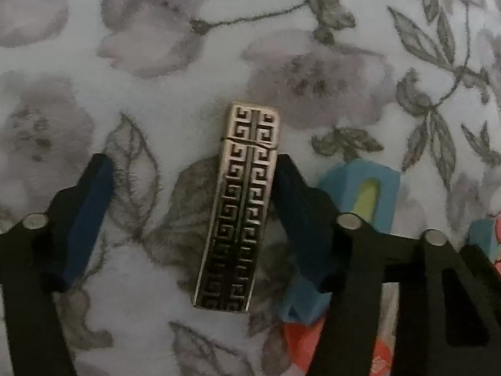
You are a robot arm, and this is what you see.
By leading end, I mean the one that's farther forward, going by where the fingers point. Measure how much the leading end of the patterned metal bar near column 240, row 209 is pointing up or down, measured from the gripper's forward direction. Up by 53°.
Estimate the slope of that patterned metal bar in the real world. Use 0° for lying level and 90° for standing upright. 0°.
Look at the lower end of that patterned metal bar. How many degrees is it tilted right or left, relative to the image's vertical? Left by 10°.
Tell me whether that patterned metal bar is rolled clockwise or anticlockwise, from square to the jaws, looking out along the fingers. Clockwise.
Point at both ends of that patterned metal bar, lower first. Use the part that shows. column 219, row 312 and column 255, row 104
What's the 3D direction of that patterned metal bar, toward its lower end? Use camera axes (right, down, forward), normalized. [-0.14, 0.99, -0.07]
